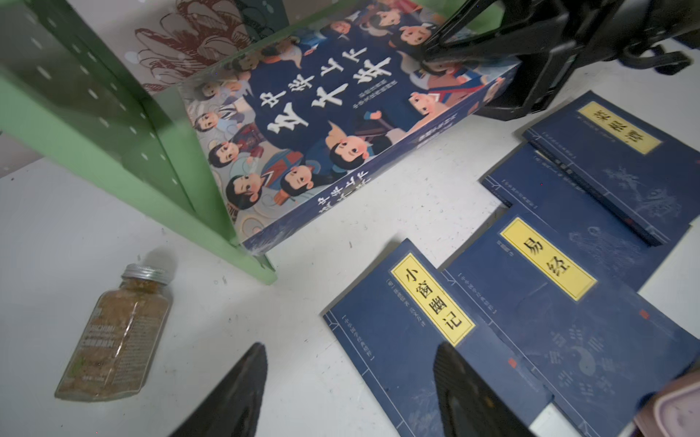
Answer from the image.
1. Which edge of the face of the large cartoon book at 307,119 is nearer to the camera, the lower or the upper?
Lower
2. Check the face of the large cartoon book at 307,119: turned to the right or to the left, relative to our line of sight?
Left
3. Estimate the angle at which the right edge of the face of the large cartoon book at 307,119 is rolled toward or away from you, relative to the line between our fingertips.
Toward by 7°
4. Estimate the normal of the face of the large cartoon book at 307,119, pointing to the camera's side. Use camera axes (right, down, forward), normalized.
x=-0.11, y=-0.43, z=-0.90
